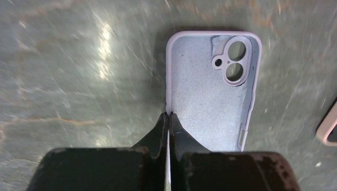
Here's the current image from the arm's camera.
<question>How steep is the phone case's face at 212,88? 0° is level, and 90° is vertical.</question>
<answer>4 degrees.</answer>
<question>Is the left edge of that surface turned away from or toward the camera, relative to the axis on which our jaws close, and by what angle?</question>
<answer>Toward by 7 degrees.</answer>
